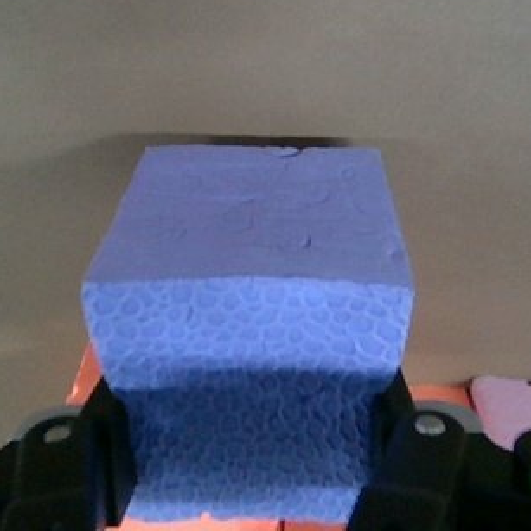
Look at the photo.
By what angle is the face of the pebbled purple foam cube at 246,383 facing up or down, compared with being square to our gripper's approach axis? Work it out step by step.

Normal (right, down, forward): (-0.05, 0.53, -0.85)
Fingers: (0.04, -0.33, 0.94)
Result: 13 deg down

